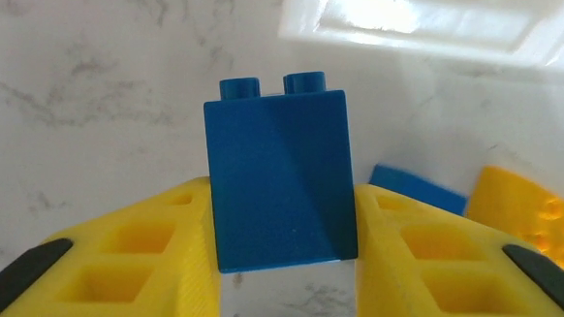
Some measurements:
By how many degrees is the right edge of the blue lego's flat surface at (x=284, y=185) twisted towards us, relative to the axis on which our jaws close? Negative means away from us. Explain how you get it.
Normal (right, down, forward): x=0.00, y=0.07, z=-1.00
Line between the fingertips: x=1.00, y=0.01, z=-0.02
Result: -1

